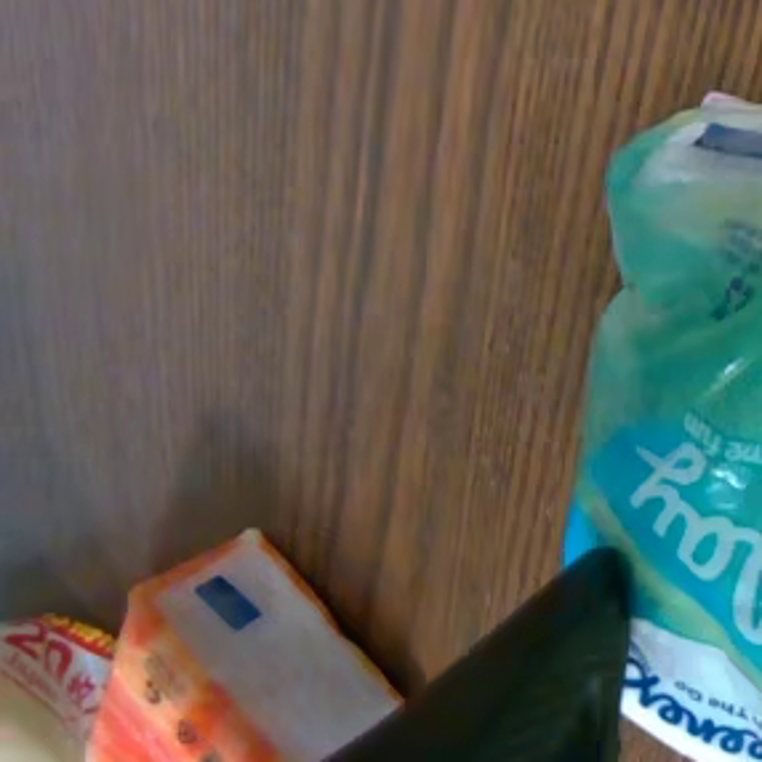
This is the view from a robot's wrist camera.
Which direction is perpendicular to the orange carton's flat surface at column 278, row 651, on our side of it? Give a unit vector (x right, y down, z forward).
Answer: [0.29, -0.65, -0.70]
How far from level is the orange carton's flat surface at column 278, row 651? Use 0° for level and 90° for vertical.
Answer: 86 degrees
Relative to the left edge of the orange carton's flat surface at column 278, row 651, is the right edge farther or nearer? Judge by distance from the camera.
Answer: Farther
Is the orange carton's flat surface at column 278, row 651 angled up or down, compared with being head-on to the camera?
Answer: Up
